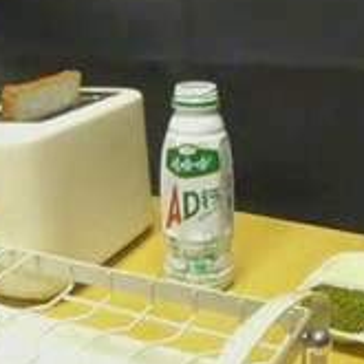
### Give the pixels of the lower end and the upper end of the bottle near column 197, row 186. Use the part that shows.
column 201, row 291 and column 195, row 82

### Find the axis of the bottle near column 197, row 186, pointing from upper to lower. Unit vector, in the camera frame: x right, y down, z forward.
(0.03, 0.98, 0.20)

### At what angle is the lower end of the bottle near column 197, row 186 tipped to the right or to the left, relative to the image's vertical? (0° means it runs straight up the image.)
2° to the right

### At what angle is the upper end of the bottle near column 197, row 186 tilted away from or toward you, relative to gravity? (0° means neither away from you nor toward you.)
6° away from me

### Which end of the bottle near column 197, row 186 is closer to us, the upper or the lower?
the upper end

